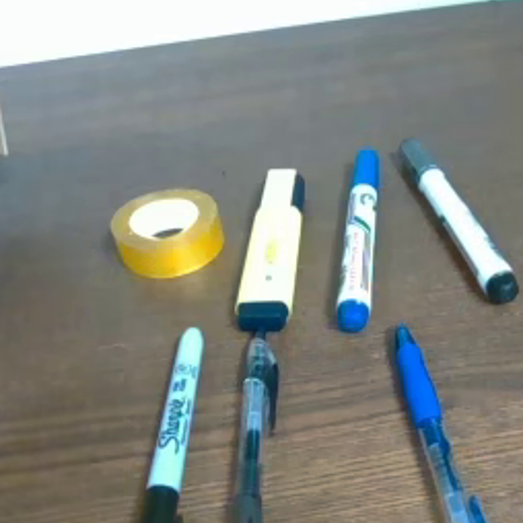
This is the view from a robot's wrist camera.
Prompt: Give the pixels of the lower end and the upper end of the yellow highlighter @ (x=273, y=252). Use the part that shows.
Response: (x=259, y=333) and (x=287, y=168)

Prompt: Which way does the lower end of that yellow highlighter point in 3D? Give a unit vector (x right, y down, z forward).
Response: x=-0.13, y=0.65, z=-0.75

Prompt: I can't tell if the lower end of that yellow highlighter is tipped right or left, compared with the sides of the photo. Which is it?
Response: left

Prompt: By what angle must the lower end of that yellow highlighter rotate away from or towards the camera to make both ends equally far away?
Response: turn it 50° away from the camera

